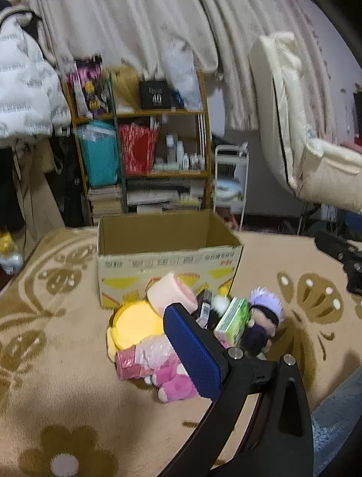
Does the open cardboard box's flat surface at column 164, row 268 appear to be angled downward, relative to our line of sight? Yes.
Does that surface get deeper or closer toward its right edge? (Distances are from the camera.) Deeper.
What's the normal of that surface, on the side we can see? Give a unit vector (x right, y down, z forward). [0.29, 0.52, -0.80]
